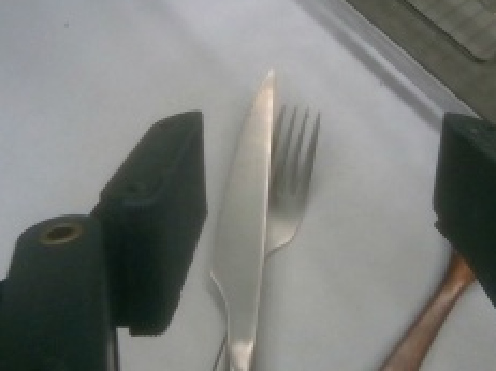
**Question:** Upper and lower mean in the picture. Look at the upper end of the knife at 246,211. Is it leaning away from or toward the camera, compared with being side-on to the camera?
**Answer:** away

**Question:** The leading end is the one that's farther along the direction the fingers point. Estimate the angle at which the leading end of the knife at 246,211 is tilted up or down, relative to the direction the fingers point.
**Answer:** 46° up

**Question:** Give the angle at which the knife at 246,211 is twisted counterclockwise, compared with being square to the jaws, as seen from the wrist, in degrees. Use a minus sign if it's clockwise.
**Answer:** -6

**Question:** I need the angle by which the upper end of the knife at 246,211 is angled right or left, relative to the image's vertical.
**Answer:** 6° right

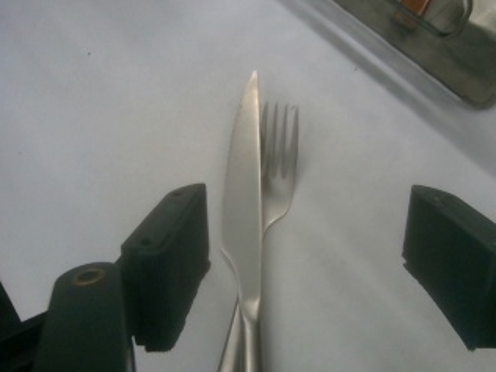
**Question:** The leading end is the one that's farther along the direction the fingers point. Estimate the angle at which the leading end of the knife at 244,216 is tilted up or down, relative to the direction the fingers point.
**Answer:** 62° up

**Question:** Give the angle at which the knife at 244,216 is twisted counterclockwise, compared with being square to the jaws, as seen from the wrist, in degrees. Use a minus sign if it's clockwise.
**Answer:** 2

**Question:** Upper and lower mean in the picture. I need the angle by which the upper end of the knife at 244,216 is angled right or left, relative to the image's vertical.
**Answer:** 1° left

